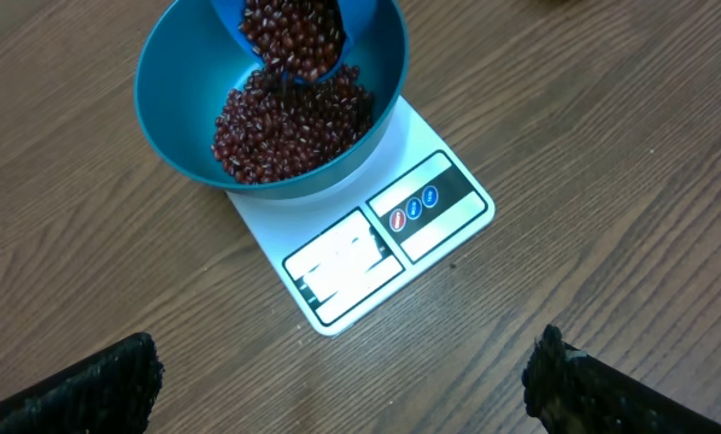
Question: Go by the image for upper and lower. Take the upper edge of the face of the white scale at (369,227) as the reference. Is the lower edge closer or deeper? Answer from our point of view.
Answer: Closer

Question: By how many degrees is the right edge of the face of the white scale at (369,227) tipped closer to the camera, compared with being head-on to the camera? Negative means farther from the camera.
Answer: 3

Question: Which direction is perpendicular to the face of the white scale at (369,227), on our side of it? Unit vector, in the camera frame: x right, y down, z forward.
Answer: [-0.07, -0.26, -0.96]

